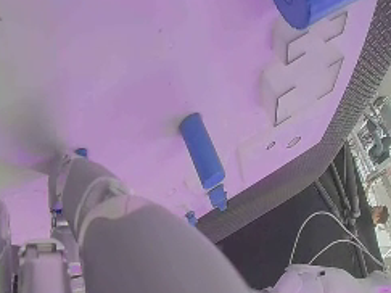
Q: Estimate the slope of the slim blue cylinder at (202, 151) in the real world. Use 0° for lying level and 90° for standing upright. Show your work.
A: Ends: upper (187, 116); lower (216, 187)
Axis, lower to upper (right, down, forward): x=-0.39, y=-0.79, z=0.47
Up: x=0.42, y=0.79, z=-0.44
Result: 88°
